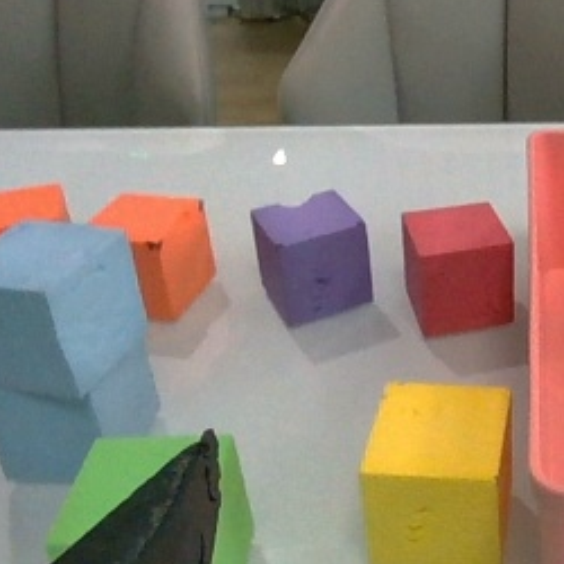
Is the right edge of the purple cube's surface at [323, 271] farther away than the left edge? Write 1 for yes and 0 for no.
1
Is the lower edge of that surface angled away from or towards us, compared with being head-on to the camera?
away
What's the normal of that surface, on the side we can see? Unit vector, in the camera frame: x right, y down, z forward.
(0.31, 0.47, -0.83)
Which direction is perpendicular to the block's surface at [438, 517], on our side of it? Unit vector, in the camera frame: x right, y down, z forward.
(-0.29, 0.55, -0.78)
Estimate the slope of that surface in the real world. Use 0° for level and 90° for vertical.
89°
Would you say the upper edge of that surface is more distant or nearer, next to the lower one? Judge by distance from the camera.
nearer
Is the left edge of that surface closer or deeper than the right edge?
deeper
